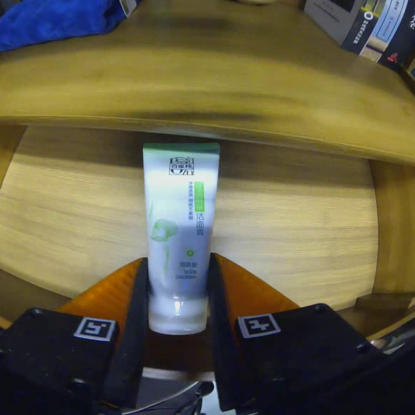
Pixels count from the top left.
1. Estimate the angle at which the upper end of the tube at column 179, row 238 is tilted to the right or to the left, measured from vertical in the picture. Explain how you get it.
Ends: upper column 187, row 141; lower column 170, row 334
Result: To the right by 5°
